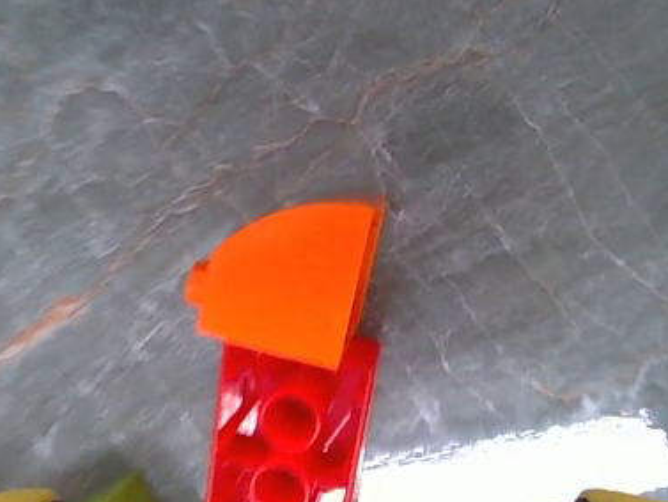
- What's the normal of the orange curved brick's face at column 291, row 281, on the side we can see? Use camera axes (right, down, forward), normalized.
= (-0.15, 0.14, -0.98)
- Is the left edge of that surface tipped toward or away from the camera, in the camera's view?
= Away.
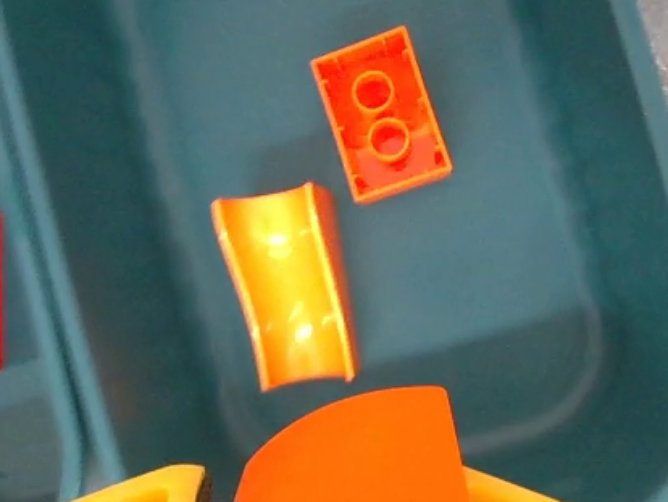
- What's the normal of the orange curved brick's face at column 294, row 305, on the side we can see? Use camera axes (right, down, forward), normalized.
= (-0.08, 0.27, -0.96)
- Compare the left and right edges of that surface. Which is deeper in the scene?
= Left.
